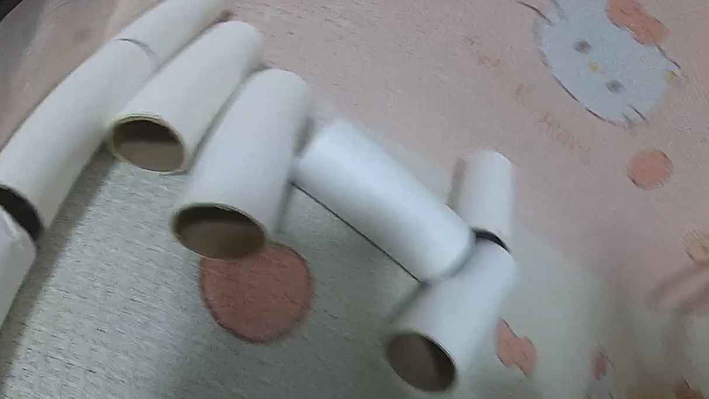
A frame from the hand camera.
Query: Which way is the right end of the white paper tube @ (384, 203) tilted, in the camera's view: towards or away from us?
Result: Away.
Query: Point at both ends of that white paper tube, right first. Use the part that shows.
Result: (455, 268) and (310, 142)
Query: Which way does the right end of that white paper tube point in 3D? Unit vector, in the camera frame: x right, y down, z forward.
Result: (0.75, 0.65, 0.12)
